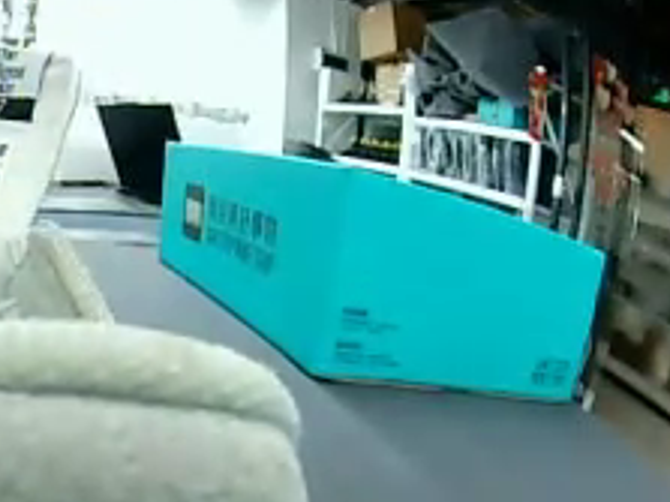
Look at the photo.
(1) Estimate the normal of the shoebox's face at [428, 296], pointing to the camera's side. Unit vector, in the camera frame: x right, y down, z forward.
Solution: x=0.52, y=0.21, z=-0.83
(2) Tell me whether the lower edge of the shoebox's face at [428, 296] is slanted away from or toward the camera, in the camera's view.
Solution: Away.
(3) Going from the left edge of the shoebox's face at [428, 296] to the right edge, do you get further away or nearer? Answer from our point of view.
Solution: Further away.
